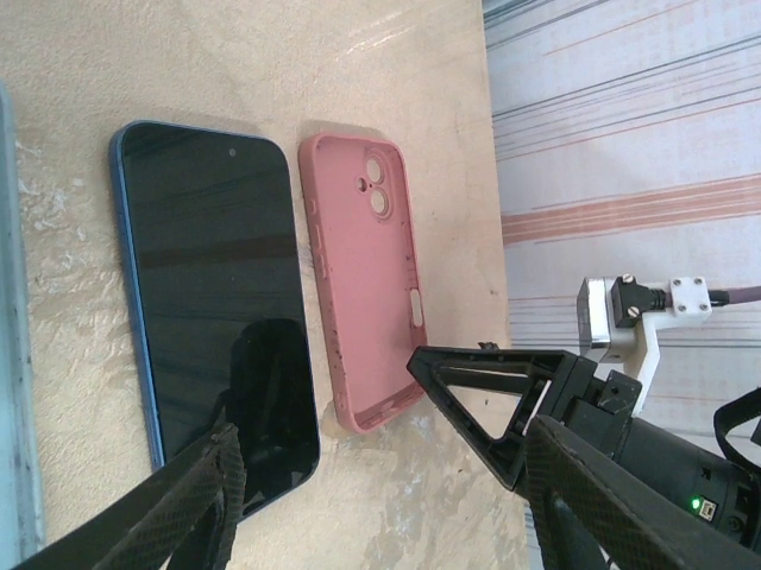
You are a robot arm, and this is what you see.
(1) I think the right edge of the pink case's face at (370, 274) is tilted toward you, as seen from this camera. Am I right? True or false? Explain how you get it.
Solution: Normal (right, down, forward): [0.79, -0.06, -0.61]
Result: false
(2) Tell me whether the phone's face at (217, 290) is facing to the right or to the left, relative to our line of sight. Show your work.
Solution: Normal (right, down, forward): [0.79, -0.04, -0.61]
Result: right
